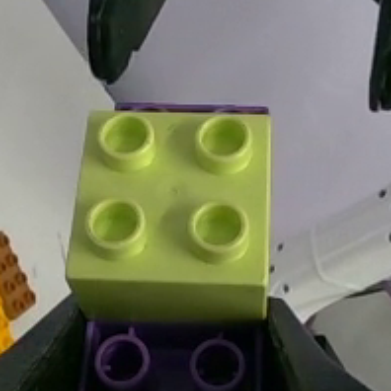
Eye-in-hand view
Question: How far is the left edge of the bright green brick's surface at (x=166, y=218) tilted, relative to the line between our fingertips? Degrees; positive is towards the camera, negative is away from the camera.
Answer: -1

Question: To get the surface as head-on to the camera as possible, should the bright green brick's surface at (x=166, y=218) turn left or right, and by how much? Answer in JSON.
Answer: {"turn": "right", "degrees": 4}

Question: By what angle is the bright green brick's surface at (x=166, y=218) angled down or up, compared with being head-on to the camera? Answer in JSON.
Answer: {"direction": "up", "degrees": 31}

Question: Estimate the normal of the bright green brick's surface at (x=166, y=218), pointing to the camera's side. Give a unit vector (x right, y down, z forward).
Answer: (-0.04, -0.54, -0.84)

